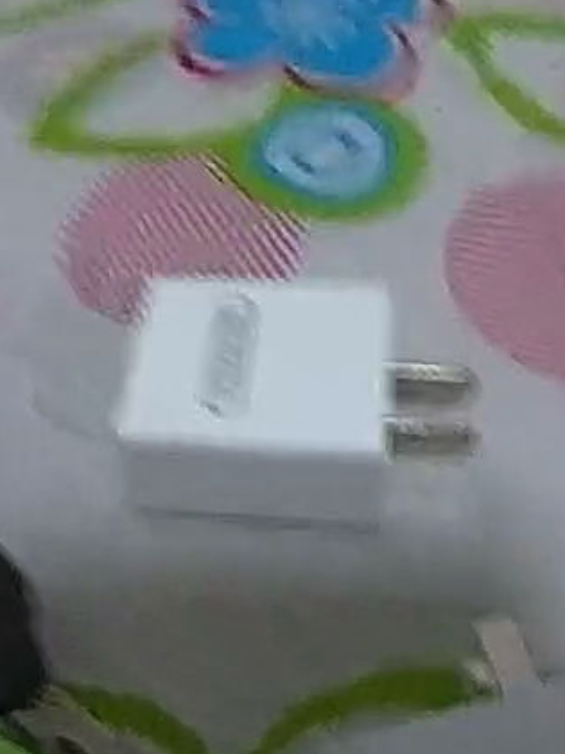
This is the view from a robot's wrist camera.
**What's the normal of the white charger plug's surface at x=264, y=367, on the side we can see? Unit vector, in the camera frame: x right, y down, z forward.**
x=-0.05, y=-0.61, z=-0.79

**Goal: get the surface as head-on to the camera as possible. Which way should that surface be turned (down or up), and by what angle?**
turn it 38 degrees down

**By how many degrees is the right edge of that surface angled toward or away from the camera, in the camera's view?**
4 degrees toward

